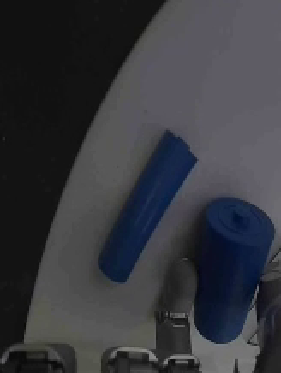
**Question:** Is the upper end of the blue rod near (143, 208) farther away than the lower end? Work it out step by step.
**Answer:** Ends: upper (184, 140); lower (107, 278)
Axis, lower to upper (right, down, forward): [0.56, -0.82, -0.10]
Result: no

